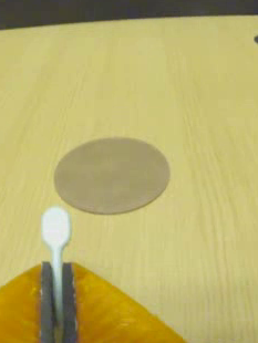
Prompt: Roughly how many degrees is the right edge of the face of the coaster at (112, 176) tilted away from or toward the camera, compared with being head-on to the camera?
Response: toward by 6 deg

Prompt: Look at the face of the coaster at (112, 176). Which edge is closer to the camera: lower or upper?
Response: lower

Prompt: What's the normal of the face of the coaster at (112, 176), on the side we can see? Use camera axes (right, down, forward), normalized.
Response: (-0.04, -0.70, -0.71)

